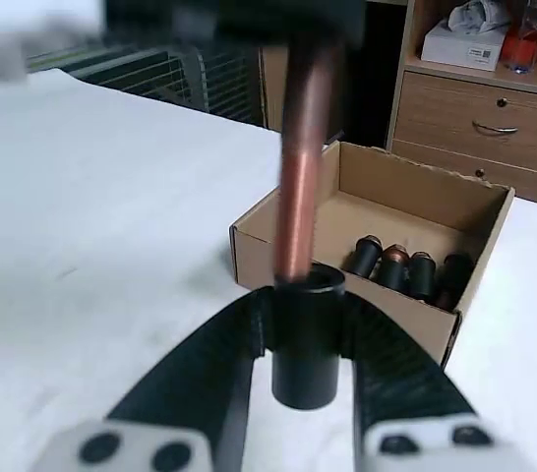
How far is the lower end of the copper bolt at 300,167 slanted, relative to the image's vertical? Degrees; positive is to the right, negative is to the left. -6
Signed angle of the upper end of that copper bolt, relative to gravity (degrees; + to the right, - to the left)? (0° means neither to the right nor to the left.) 5
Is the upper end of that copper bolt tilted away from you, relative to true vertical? Yep.
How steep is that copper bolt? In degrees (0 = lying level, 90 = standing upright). 75 deg.
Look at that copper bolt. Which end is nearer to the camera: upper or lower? Upper.
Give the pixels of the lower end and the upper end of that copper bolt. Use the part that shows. 289,282 and 312,41
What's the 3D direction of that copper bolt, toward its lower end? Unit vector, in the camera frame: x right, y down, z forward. [-0.07, 0.91, 0.40]
